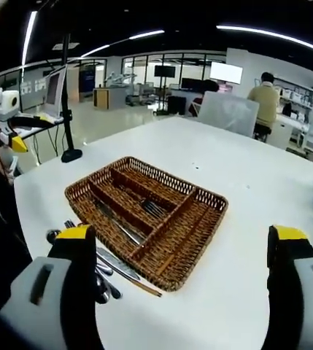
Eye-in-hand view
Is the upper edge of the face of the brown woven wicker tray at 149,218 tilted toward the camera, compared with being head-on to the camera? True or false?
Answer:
false
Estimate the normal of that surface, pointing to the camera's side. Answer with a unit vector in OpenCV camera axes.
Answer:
(0.02, -0.81, -0.59)
